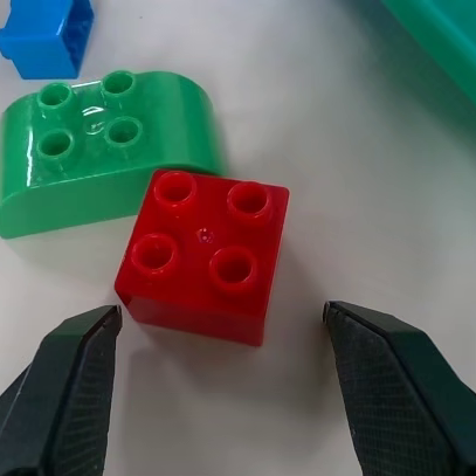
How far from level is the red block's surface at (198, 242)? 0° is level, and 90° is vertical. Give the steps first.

Normal (right, down, forward): (-0.06, -0.49, -0.87)
Up: (-0.03, -0.49, -0.87)
Result: 2 degrees

